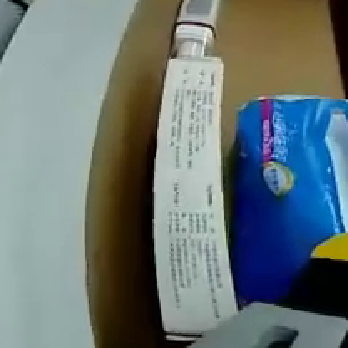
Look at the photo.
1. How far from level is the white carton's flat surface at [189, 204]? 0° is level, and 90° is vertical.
1 deg
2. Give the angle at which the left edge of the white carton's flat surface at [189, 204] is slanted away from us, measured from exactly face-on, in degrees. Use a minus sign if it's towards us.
8
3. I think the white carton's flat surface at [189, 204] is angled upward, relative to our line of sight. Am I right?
Yes
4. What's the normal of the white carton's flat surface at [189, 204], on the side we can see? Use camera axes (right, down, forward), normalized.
[-0.15, -0.40, -0.90]
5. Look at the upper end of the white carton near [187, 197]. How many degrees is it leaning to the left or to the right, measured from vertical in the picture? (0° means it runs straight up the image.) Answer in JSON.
{"direction": "left", "degrees": 1}
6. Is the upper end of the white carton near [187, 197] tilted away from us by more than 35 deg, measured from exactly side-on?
No
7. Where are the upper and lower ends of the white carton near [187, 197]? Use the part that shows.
[196, 54] and [203, 338]
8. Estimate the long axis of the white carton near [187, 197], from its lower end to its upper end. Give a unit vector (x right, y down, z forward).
[0.07, -0.91, 0.40]
